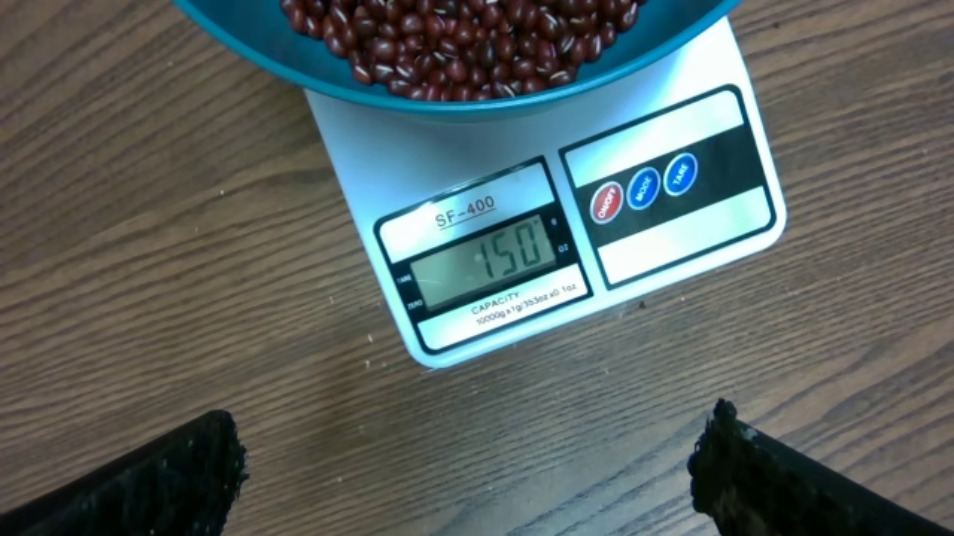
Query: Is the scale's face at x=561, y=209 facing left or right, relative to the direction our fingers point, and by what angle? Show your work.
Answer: Normal (right, down, forward): x=-0.01, y=0.13, z=-0.99
Fingers: x=0.01, y=-0.44, z=0.90
Result: 0 degrees
